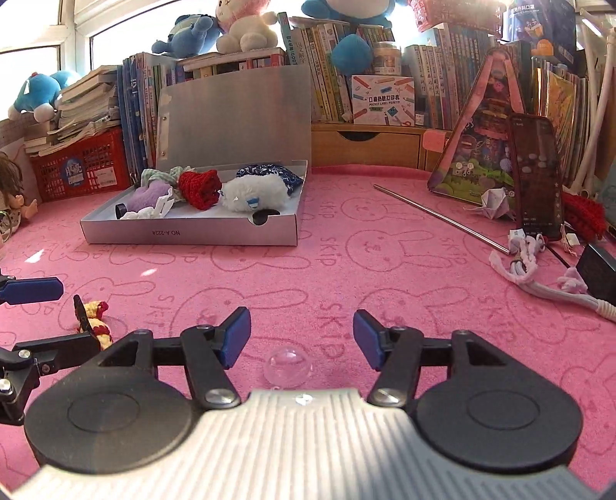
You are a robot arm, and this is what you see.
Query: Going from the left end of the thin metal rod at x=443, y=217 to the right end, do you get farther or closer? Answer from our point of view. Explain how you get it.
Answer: Ends: right x=509, y=253; left x=373, y=185
Axis, left to right (right, down, forward): (0.47, 0.44, -0.77)
Result: closer
